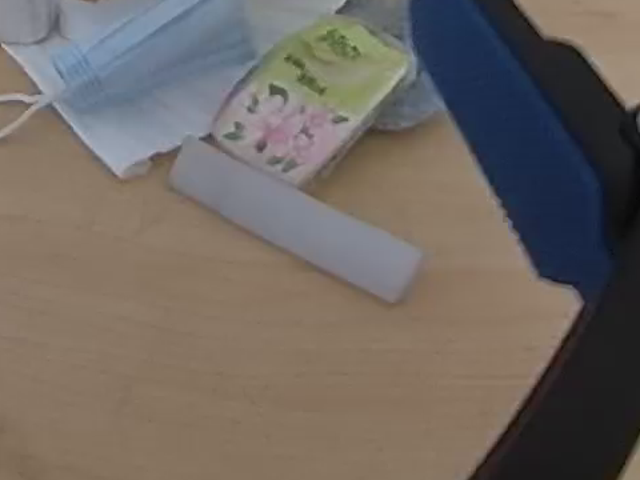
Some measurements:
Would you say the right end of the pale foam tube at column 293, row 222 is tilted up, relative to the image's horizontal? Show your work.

Ends: right column 413, row 280; left column 174, row 157
Result: no

